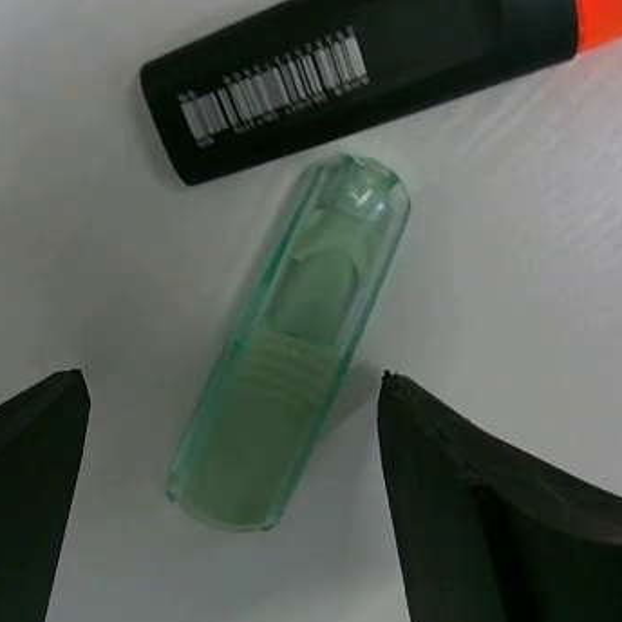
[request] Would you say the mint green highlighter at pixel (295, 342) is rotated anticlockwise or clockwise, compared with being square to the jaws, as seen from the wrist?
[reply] clockwise
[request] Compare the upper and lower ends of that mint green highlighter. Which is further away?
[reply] the lower end
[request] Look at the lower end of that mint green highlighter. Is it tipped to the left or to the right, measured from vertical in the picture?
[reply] to the left
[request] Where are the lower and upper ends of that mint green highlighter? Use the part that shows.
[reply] (218, 529) and (371, 159)
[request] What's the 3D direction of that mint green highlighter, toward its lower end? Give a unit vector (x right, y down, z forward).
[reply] x=-0.37, y=0.90, z=0.23
